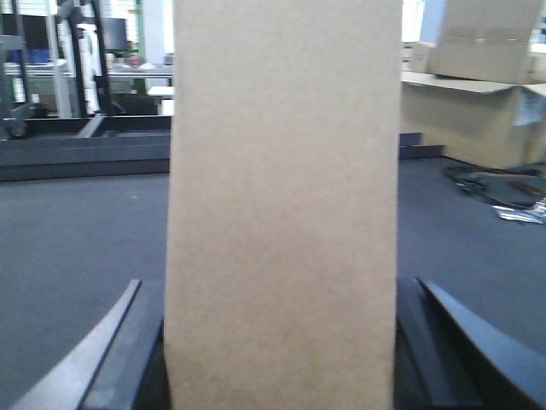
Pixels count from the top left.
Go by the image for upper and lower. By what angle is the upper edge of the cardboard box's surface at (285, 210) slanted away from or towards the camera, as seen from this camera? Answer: 4° towards
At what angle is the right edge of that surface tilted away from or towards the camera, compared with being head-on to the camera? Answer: 3° away
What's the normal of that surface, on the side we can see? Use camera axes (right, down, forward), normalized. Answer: [0.03, 0.05, -1.00]
